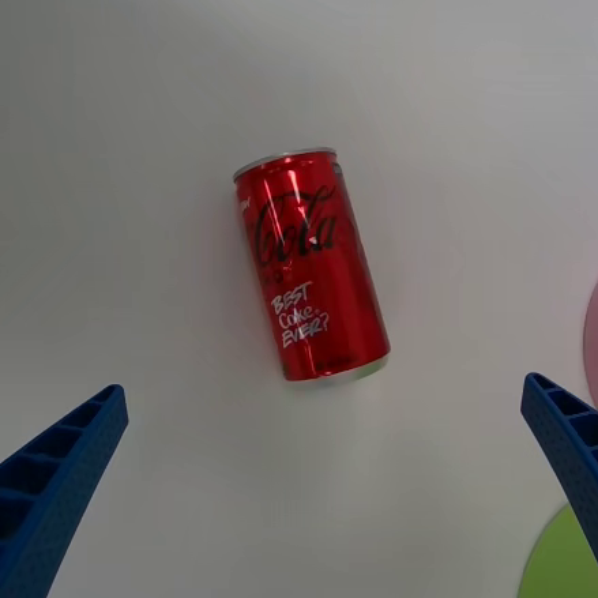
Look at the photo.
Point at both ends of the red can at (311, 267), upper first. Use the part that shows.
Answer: (285, 153) and (338, 382)
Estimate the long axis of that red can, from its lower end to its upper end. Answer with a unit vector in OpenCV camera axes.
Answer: (-0.23, -0.97, 0.01)
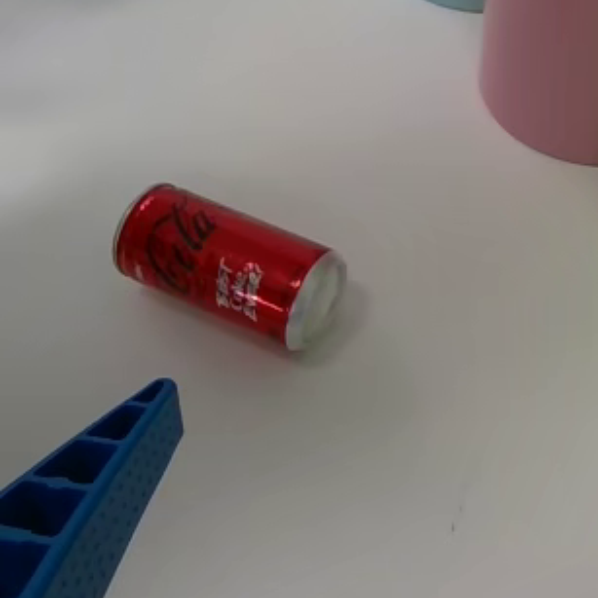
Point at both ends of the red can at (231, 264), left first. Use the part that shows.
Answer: (123, 216) and (334, 310)
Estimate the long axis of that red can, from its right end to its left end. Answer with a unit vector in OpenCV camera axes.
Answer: (-0.86, -0.39, 0.34)
